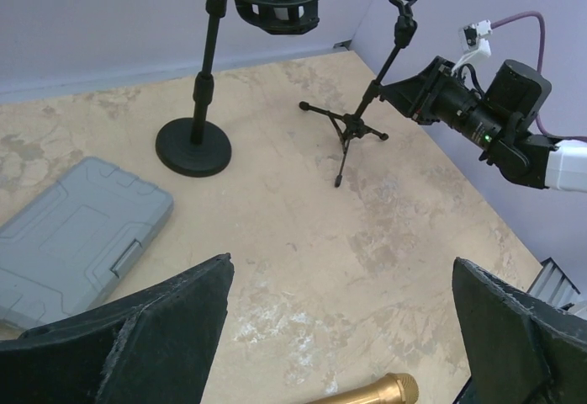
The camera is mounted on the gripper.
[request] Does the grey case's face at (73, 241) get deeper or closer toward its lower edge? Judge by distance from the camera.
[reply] Closer
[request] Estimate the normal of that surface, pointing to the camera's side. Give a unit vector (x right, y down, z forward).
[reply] (0.31, -0.52, -0.80)
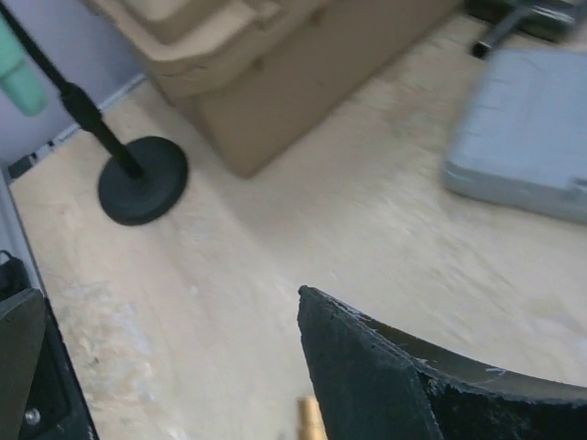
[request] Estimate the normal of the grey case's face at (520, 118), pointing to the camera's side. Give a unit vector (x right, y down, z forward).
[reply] (-0.17, -0.45, -0.88)
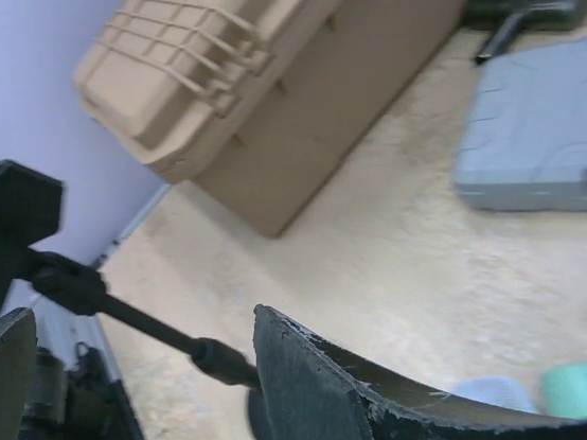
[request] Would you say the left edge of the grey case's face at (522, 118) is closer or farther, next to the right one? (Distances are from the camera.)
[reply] Farther
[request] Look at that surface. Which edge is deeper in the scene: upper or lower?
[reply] Upper
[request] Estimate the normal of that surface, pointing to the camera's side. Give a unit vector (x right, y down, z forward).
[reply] (-0.49, -0.47, -0.73)
